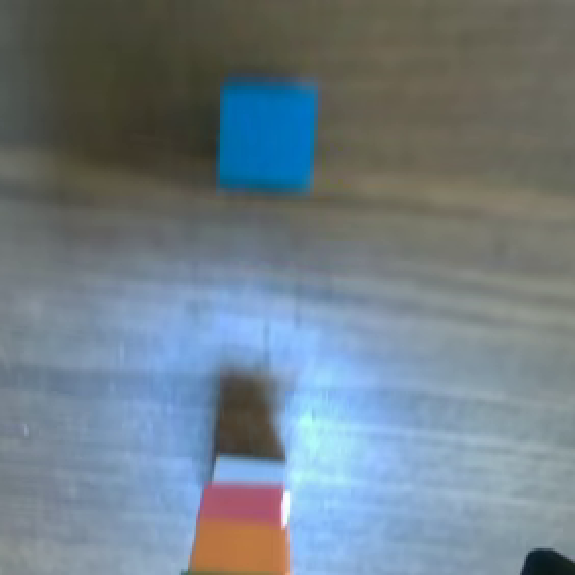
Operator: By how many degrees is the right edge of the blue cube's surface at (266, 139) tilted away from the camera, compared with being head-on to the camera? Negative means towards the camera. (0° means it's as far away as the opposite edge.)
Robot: 2
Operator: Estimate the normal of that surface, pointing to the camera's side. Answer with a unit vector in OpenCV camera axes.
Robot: [0.07, 0.05, -1.00]
